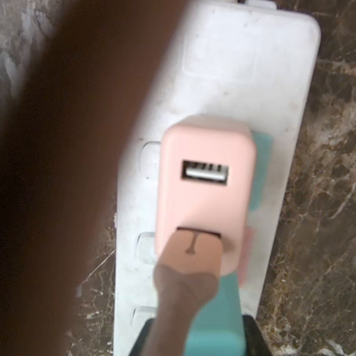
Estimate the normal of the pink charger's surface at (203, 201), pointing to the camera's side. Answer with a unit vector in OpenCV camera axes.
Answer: x=-0.16, y=0.23, z=-0.96
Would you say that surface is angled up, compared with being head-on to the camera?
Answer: no
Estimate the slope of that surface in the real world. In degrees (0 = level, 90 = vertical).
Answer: 7 deg
